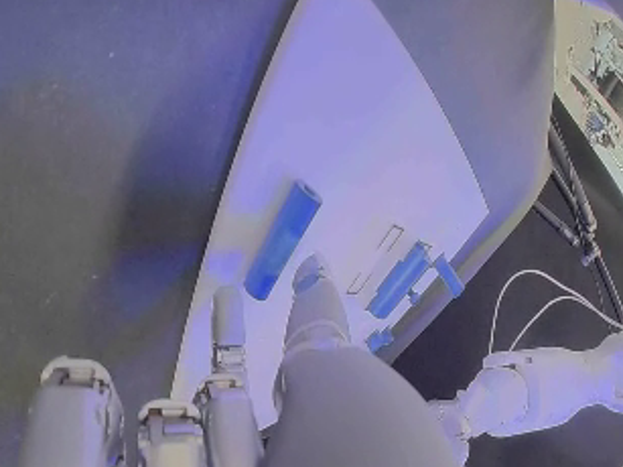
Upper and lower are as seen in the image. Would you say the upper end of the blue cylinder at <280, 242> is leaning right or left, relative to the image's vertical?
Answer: right
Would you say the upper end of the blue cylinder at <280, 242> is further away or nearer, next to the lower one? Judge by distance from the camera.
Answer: nearer
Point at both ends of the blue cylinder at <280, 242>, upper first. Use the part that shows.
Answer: <311, 189> and <251, 295>
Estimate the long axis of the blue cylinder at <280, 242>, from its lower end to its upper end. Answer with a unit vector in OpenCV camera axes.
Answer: [0.58, -0.76, -0.28]
